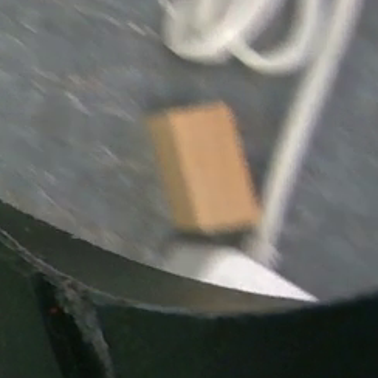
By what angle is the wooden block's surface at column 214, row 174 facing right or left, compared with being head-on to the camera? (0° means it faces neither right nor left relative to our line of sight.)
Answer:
27° right
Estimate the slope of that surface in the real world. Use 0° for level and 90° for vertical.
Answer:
2°
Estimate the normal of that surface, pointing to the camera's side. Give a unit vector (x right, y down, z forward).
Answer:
(0.43, -0.01, -0.90)
